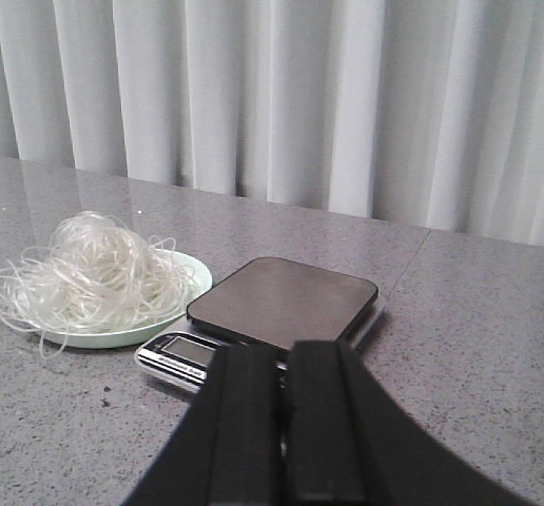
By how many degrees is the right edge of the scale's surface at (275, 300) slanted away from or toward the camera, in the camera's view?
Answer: away from the camera by 1°
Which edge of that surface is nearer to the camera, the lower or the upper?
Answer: the lower edge
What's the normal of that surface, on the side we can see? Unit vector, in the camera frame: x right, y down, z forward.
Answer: [0.01, -0.90, -0.43]
